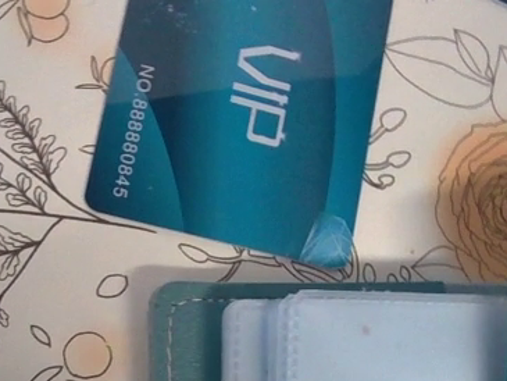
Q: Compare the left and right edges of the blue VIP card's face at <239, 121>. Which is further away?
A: right
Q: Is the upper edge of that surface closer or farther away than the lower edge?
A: farther away
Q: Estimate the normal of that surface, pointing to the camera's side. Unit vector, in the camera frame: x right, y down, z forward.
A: (0.32, -0.28, -0.91)
